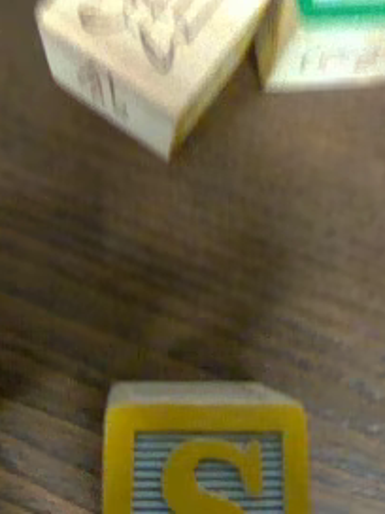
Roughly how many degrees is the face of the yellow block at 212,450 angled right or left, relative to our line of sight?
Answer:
6° right
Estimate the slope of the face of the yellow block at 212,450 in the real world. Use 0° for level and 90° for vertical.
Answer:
4°
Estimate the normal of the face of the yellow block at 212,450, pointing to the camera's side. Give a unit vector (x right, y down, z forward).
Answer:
[0.07, -0.07, -1.00]
